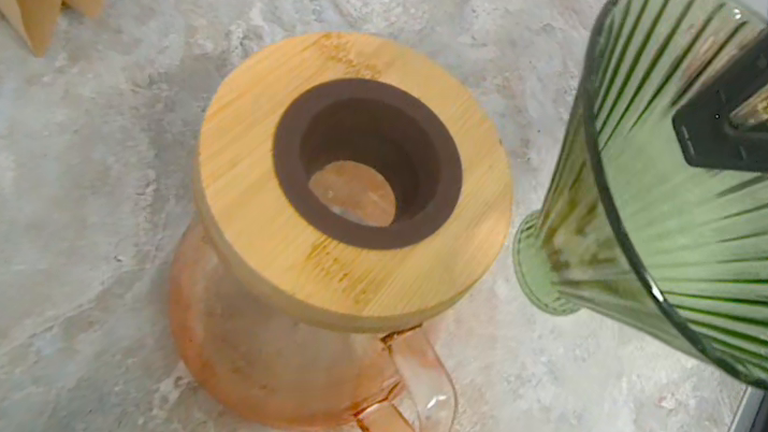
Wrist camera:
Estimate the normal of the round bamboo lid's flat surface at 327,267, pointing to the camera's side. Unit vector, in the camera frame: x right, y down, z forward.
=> [0.28, -0.48, -0.83]
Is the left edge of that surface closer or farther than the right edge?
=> closer
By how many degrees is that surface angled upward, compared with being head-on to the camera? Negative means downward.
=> 26
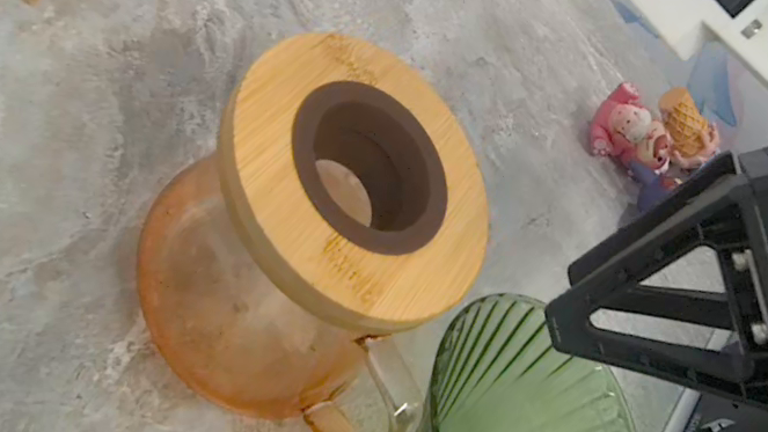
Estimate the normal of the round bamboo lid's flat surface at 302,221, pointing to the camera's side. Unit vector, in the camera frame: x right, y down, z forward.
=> [0.54, -0.42, -0.72]
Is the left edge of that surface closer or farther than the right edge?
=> closer
